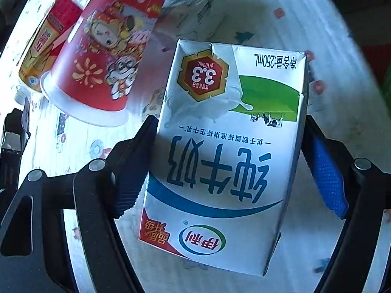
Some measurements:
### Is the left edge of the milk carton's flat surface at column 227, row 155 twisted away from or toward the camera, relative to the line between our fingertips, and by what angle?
away from the camera by 10 degrees

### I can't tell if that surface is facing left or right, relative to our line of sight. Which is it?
left

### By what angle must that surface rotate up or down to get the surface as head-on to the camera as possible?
turn it up by 3 degrees

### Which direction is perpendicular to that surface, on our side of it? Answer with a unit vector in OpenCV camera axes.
x=-0.30, y=0.00, z=-0.95

